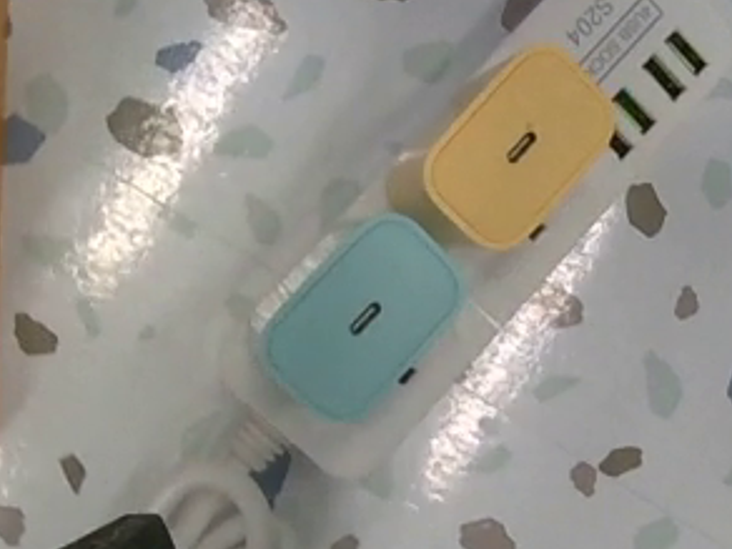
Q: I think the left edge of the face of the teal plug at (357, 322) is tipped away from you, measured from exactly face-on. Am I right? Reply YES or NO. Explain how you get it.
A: Normal (right, down, forward): [0.15, -0.01, -0.99]
Result: NO
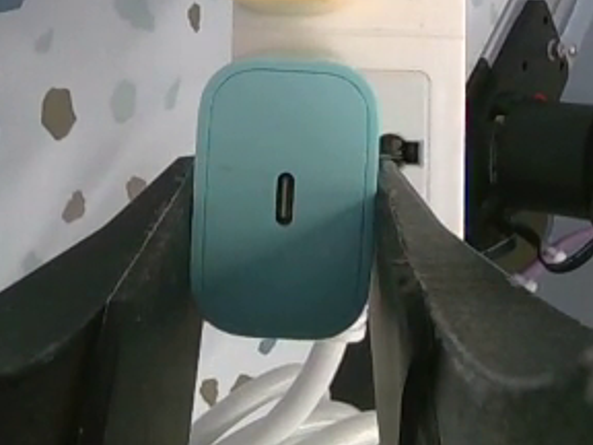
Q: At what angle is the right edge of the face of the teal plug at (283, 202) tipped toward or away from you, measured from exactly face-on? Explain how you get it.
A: Normal (right, down, forward): [0.01, 0.19, -0.98]
Result: 0°
